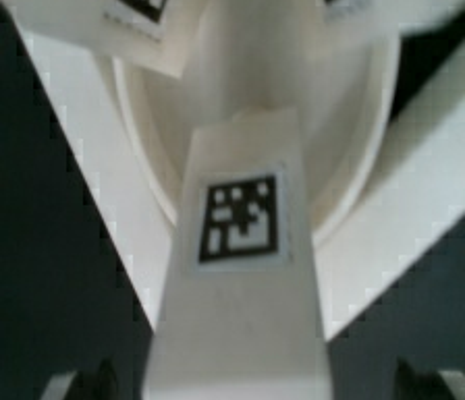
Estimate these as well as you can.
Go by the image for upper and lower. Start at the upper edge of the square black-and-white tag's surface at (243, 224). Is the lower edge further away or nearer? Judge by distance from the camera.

Nearer.

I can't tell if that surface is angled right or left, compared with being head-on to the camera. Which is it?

Left.

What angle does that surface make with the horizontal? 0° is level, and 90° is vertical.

73 deg.

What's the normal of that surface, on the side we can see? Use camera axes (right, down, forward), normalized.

[-0.19, -0.84, -0.51]

